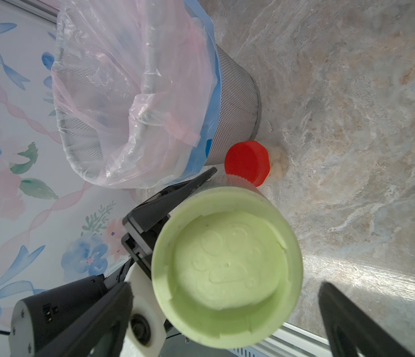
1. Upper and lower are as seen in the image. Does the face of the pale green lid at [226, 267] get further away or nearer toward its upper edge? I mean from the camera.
nearer
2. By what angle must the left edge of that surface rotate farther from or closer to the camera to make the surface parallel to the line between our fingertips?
turn it 2° closer to the camera
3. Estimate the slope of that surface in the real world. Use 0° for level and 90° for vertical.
33°
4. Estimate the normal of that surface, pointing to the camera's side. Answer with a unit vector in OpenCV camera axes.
x=-0.13, y=0.11, z=-0.98
